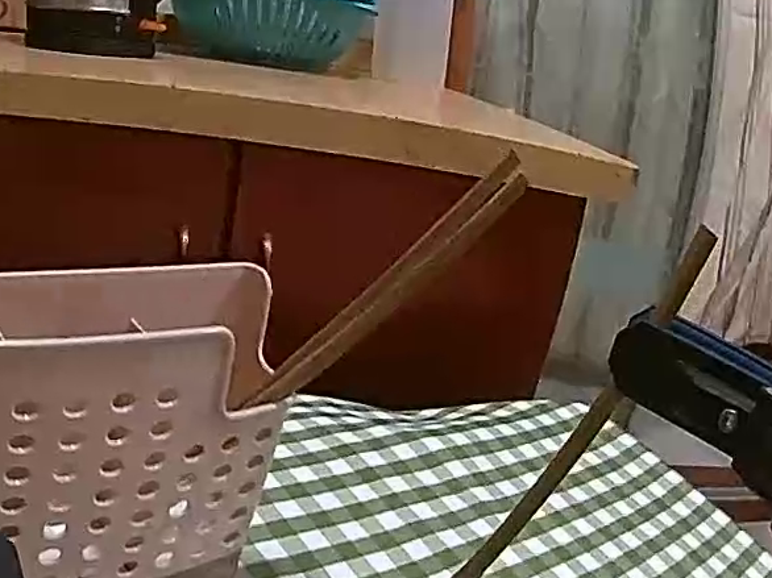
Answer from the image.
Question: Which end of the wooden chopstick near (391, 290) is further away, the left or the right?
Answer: left

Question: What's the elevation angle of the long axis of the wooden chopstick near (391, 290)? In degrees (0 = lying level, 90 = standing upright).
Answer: 55 deg

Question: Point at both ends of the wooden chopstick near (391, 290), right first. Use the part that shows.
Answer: (523, 163) and (250, 408)

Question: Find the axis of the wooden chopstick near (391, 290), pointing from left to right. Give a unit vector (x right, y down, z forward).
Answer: [0.75, -0.62, -0.24]

